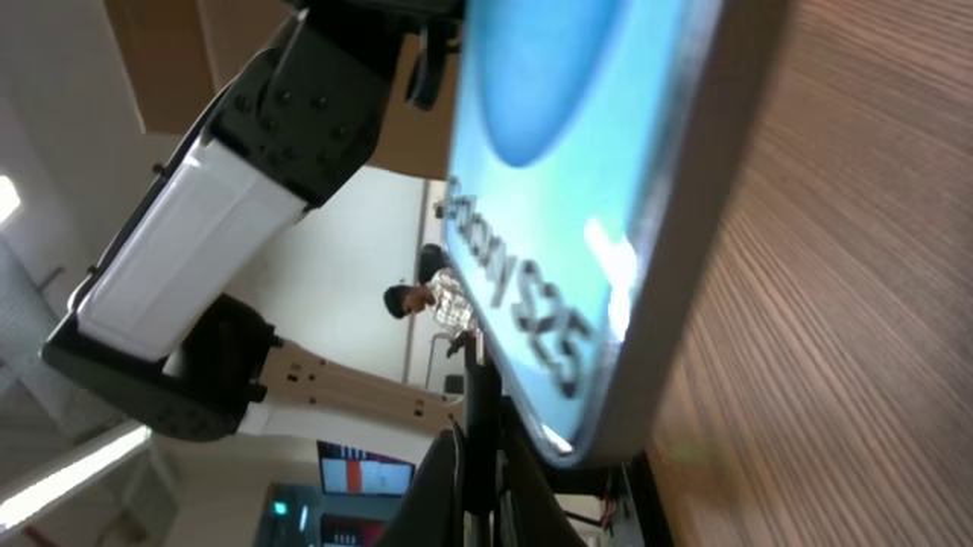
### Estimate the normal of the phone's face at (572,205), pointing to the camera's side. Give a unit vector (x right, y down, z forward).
x=-0.94, y=-0.03, z=-0.35

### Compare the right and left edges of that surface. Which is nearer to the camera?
Right

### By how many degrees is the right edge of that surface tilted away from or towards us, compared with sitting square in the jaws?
70 deg towards

